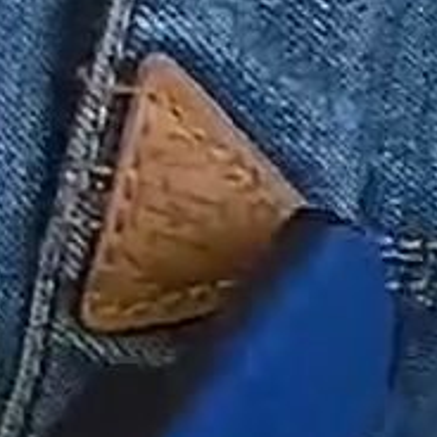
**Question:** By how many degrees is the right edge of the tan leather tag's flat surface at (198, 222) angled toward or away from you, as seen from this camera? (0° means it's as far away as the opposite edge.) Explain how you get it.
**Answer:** Normal (right, down, forward): (0.07, -0.29, -0.95)
Result: away by 4°

